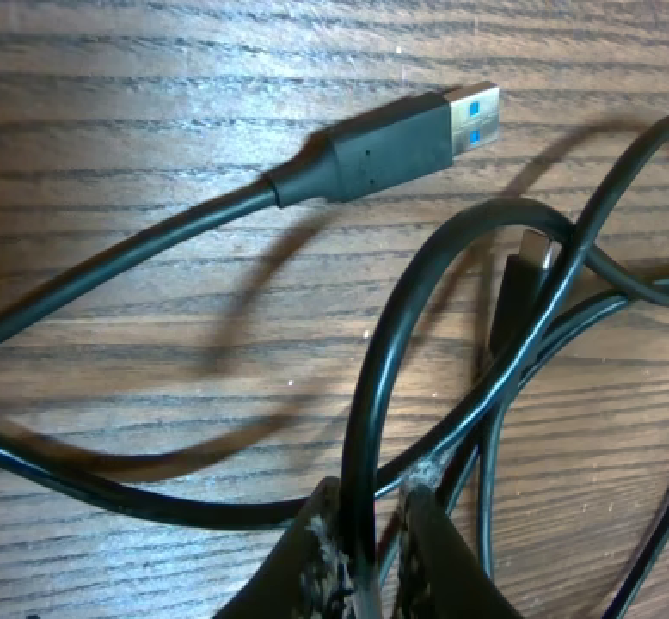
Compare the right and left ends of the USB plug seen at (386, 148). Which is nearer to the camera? the left end
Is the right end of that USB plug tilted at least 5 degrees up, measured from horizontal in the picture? yep
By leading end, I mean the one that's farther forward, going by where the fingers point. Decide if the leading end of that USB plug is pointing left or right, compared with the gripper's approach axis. right
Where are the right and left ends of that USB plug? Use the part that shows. (503, 105) and (273, 190)
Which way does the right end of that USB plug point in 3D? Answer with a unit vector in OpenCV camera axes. [0.90, -0.40, 0.16]
